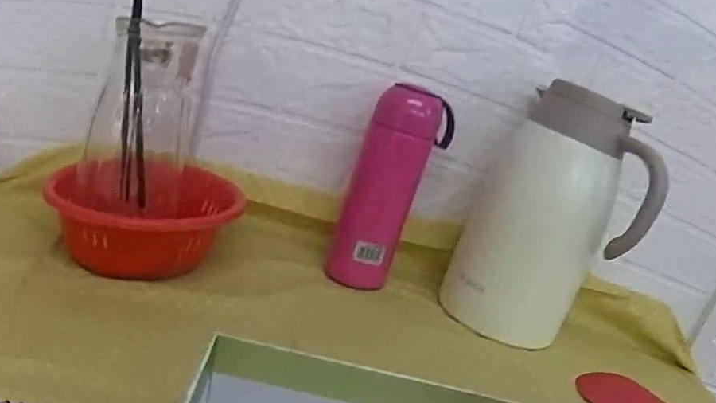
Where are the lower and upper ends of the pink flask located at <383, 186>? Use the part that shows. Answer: <350, 287> and <418, 86>
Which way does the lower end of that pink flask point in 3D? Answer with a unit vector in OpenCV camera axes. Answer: x=-0.29, y=0.95, z=0.16
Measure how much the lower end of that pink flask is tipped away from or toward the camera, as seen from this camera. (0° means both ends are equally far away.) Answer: away by 7°
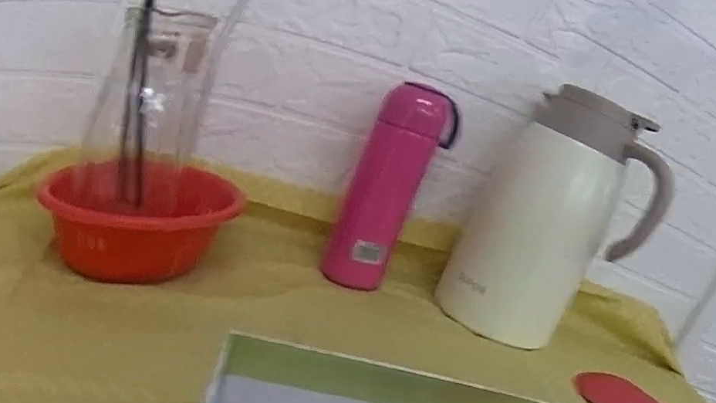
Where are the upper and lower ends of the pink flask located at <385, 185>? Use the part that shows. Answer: <433, 88> and <343, 285>
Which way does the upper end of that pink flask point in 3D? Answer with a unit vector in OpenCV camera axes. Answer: x=0.36, y=-0.92, z=-0.15
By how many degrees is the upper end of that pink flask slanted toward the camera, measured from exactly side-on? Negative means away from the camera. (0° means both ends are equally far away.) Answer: 7
